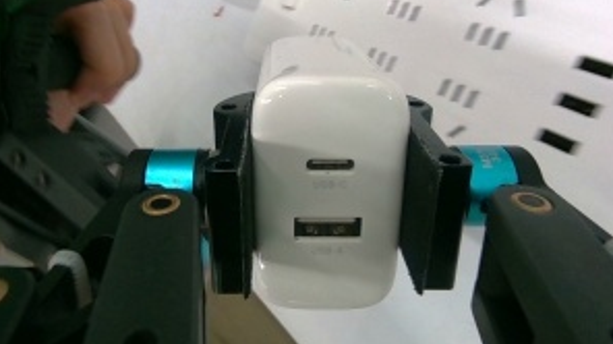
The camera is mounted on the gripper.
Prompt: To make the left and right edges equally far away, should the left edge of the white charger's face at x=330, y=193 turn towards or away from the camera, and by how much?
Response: Turn it away from the camera by 6 degrees

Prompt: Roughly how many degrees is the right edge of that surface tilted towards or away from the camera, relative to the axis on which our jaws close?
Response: Towards the camera by 2 degrees

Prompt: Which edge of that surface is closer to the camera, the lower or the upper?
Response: The upper edge

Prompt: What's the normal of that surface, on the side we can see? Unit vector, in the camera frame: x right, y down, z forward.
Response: [0.04, 0.40, -0.92]

